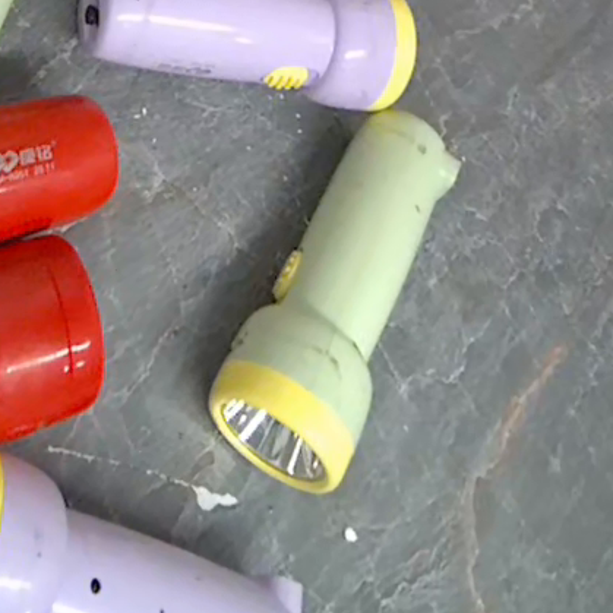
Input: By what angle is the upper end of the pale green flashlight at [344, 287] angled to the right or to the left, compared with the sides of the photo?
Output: right by 24 degrees
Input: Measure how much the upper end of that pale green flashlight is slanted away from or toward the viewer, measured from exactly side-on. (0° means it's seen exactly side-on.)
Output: away by 32 degrees
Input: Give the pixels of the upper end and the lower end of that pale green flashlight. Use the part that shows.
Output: [418, 119] and [264, 471]
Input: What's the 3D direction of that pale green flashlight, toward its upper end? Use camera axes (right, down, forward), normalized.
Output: x=0.42, y=-0.76, z=0.50
